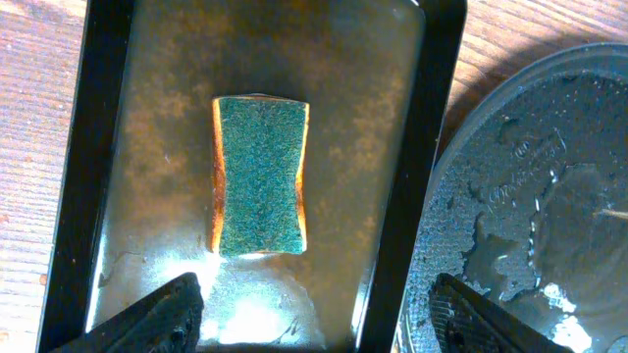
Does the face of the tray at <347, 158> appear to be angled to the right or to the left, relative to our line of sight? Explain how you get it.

Normal (right, down, forward): [0.23, 0.11, -0.97]
Result: Right

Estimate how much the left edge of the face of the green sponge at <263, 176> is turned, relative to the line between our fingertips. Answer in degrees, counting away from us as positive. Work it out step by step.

Normal (right, down, forward): [0.22, 0.11, -0.97]
Line between the fingertips: [1.00, 0.01, -0.01]
Result: -13

